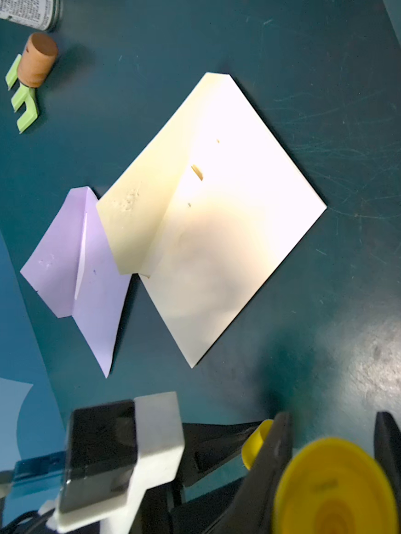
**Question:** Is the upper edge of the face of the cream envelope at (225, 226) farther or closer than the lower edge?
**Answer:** closer

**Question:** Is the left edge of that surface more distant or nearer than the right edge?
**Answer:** more distant

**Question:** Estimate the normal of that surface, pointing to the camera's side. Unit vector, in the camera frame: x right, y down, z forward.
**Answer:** x=-0.79, y=0.22, z=-0.57

